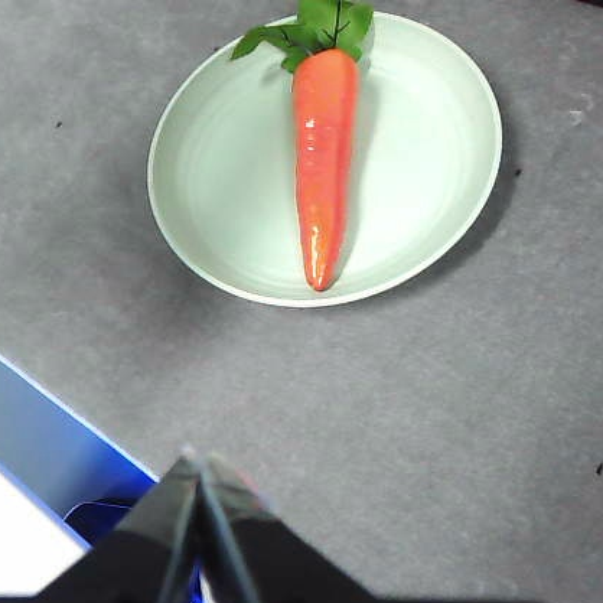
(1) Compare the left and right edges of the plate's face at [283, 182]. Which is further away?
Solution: The left edge
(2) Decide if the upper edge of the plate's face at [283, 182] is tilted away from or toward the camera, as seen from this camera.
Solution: Away from the camera
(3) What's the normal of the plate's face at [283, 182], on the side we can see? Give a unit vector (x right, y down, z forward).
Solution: x=-0.14, y=-0.41, z=-0.90
